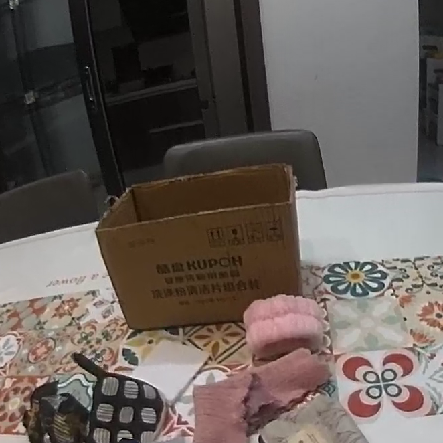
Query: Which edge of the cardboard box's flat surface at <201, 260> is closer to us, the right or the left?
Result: Right
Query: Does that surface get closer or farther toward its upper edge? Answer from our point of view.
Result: Closer
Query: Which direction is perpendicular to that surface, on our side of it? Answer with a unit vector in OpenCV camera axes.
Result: x=-0.13, y=0.44, z=-0.89
